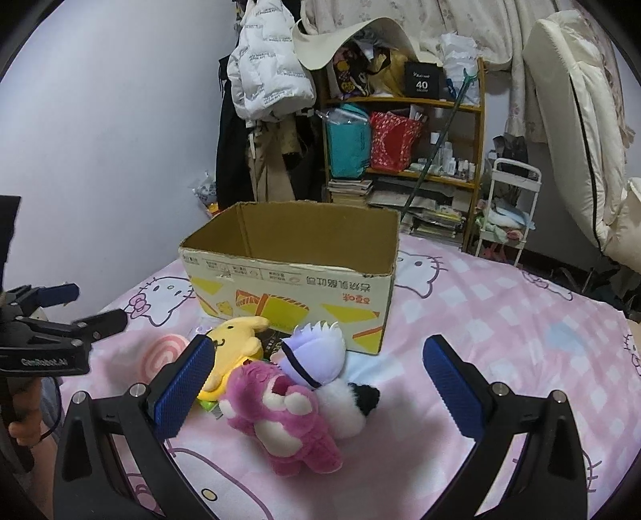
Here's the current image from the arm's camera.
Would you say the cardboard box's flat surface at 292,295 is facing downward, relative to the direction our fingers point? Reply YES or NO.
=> YES
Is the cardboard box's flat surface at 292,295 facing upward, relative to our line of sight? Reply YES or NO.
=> NO
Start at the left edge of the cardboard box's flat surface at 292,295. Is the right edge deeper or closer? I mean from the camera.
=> closer
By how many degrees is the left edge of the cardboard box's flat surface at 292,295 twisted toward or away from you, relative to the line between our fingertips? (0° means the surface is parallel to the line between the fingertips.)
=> away by 17°
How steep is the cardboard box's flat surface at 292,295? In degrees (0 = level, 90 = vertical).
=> 89°
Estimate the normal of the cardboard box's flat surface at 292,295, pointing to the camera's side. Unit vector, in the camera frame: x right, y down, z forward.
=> x=-0.29, y=0.57, z=-0.77
